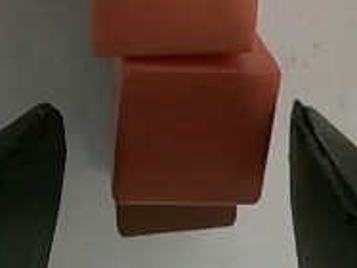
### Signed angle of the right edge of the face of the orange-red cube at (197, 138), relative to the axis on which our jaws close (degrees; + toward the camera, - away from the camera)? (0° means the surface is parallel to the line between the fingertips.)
-7

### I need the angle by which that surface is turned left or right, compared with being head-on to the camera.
Right by 8°

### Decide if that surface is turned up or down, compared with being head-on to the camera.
Down

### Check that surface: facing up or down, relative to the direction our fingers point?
Up

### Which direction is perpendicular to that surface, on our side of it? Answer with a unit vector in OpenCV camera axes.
[0.09, 0.50, -0.86]

